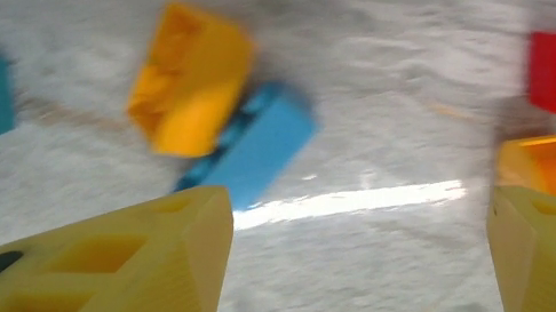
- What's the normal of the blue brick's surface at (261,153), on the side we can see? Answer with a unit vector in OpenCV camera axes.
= [-0.07, 0.32, -0.95]
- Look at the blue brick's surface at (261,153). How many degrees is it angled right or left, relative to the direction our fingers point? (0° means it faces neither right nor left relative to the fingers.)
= 7 deg right
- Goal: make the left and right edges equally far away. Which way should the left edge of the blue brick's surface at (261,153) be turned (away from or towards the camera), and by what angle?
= turn it 6 deg towards the camera
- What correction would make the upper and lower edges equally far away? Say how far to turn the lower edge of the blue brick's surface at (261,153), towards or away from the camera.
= turn it 18 deg towards the camera
